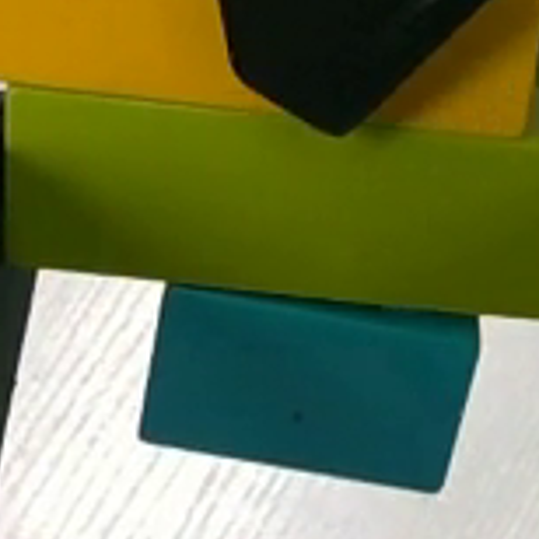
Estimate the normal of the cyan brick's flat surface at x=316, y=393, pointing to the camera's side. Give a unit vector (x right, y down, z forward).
x=-0.10, y=0.51, z=-0.86
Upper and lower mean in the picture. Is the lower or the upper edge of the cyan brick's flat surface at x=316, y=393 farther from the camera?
Lower.
